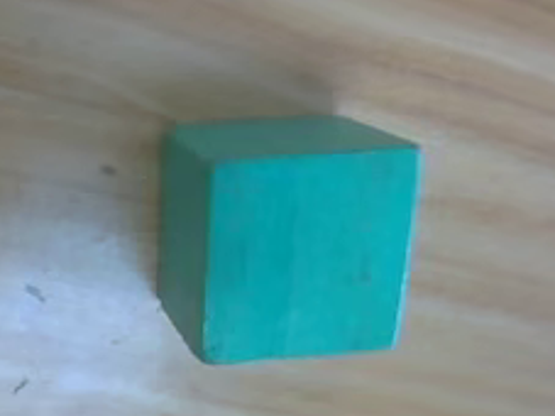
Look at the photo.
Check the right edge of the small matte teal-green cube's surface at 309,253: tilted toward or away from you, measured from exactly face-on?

Away

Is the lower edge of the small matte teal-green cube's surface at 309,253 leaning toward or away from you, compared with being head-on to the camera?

Away

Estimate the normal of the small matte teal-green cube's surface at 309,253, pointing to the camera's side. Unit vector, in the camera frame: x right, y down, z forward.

(0.34, 0.21, -0.92)

